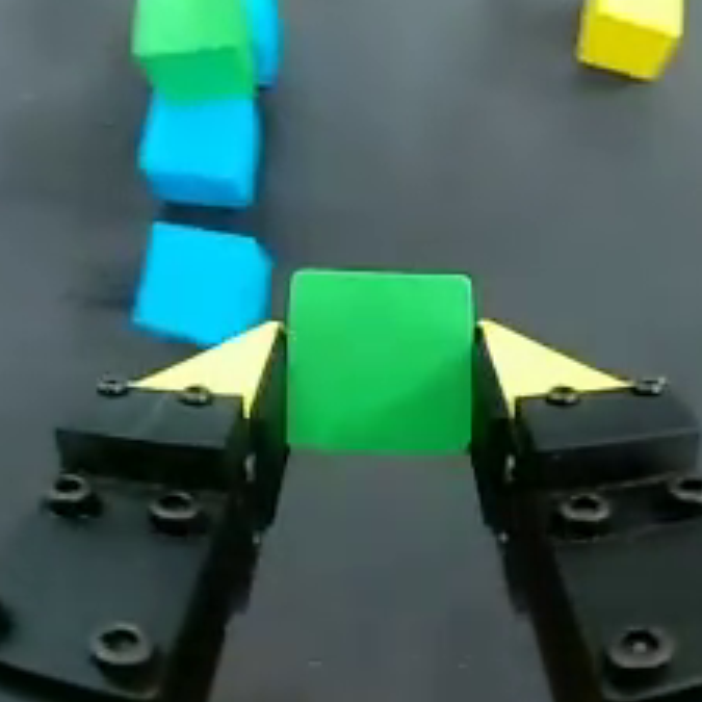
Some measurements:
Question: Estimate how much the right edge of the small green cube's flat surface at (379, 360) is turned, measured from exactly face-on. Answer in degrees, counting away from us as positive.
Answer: -1

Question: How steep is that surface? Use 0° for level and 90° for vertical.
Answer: 3 degrees.

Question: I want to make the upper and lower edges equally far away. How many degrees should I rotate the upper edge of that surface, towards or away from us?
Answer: Turn it towards us by 6 degrees.

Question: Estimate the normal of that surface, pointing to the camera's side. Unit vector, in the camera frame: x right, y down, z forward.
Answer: (-0.06, -0.11, -0.99)

